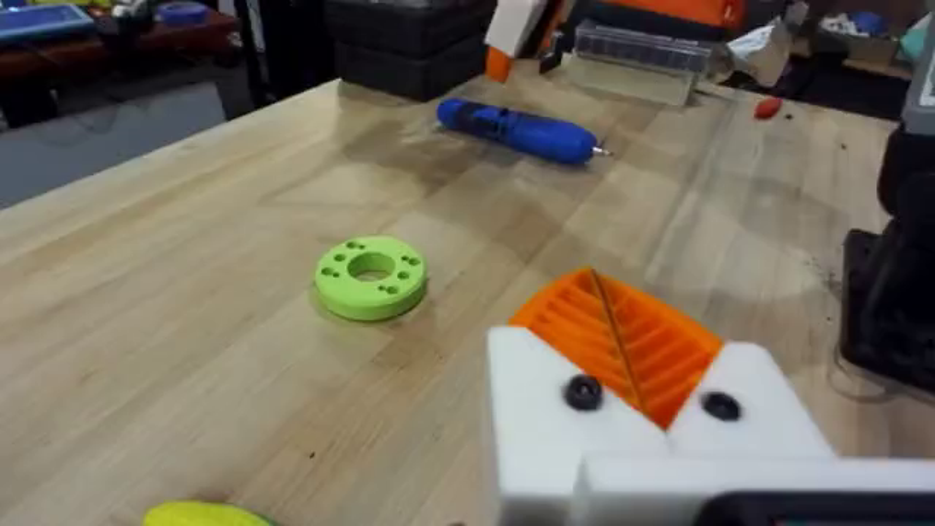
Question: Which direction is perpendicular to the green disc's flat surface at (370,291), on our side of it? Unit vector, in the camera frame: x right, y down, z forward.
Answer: x=0.04, y=-0.78, z=-0.62

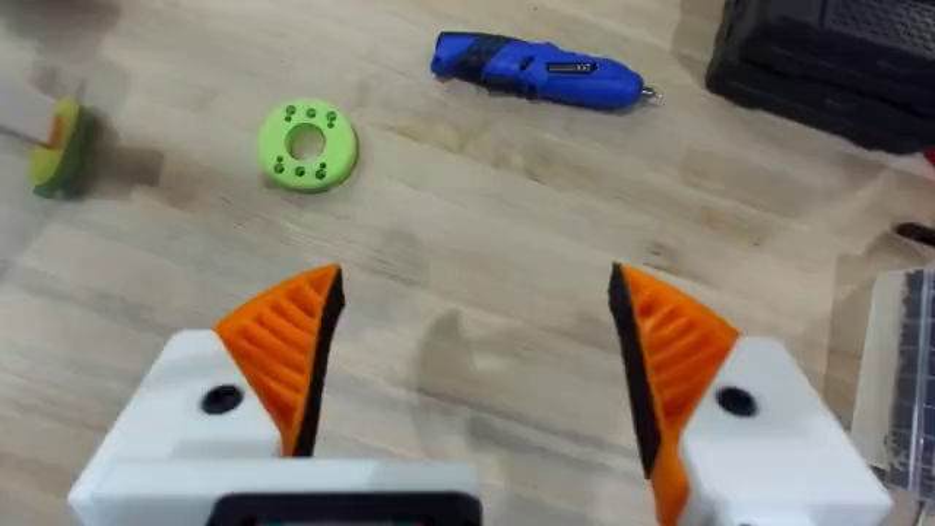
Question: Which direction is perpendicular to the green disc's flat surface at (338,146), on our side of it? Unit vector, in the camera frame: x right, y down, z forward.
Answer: x=0.04, y=-0.14, z=-0.99

